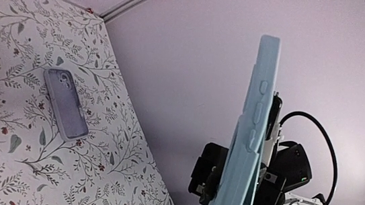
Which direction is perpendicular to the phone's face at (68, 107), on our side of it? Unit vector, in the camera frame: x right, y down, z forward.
(0.90, -0.38, -0.22)
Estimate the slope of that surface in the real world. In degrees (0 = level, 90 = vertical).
1°
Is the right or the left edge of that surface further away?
Right
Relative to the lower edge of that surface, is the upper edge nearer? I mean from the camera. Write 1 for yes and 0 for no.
0
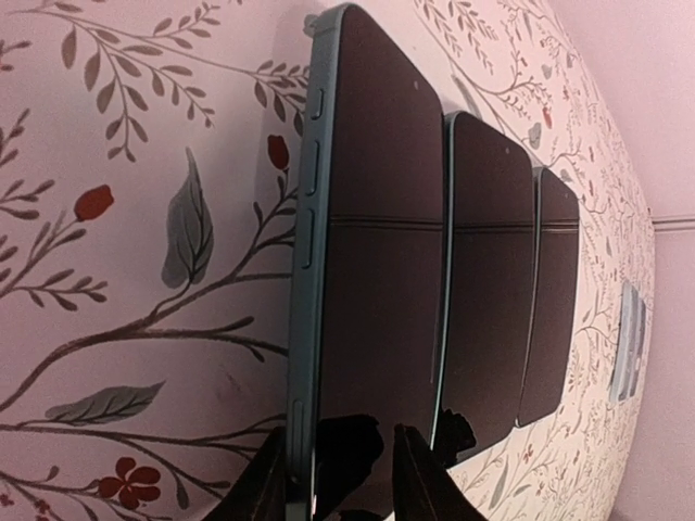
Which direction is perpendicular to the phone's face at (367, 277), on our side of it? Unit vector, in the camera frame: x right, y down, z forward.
(0.72, 0.00, -0.69)
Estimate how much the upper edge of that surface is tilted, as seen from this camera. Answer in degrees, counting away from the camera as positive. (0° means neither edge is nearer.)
-3
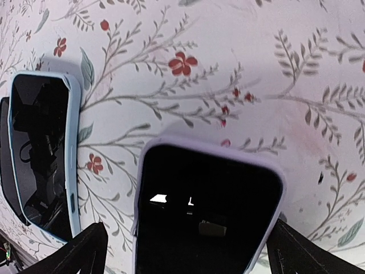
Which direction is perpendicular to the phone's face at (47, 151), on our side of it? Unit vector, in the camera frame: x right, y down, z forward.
(-0.14, 0.22, -0.97)
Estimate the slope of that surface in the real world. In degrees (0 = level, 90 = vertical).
10°
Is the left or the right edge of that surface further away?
Left
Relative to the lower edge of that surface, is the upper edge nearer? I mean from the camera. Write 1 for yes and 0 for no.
1
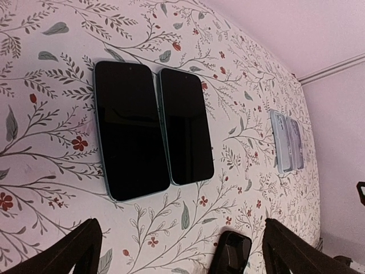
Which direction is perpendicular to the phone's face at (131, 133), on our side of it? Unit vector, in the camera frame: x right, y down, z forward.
(0.62, -0.19, -0.77)
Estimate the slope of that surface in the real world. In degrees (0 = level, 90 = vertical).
1°
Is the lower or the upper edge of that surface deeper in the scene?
Upper
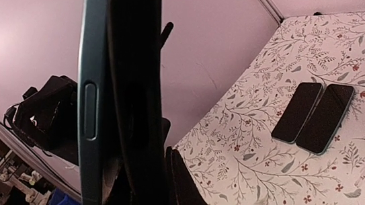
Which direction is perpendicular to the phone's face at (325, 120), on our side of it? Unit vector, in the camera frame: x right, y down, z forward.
(-0.69, -0.61, -0.39)
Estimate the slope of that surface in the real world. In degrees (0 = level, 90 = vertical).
1°
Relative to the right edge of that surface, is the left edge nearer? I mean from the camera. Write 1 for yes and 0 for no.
0
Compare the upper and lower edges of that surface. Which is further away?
Upper
